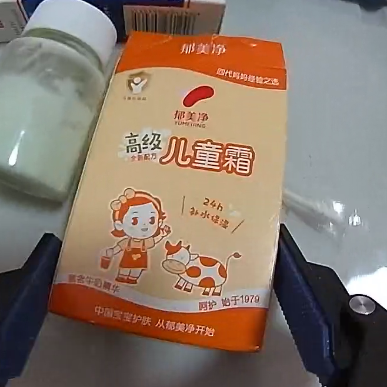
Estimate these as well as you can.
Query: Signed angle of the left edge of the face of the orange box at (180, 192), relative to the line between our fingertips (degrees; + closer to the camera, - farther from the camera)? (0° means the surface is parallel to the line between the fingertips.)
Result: -4
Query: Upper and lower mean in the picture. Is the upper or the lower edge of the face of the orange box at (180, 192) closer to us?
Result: Lower.
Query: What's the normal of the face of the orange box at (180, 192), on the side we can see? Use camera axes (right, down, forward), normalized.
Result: [0.01, -0.29, -0.96]
